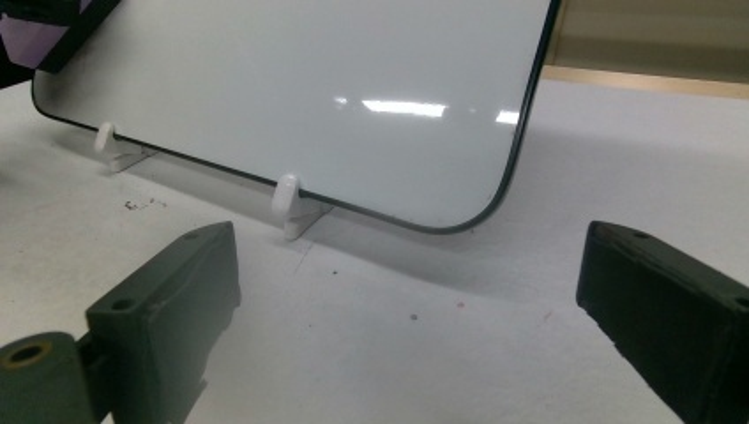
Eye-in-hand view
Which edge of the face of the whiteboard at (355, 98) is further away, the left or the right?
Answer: Left.
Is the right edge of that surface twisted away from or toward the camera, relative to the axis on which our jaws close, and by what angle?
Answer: 24° toward.
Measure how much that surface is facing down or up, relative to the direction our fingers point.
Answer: 21° up.
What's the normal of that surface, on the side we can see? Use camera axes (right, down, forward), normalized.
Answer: (-0.40, -0.05, -0.91)
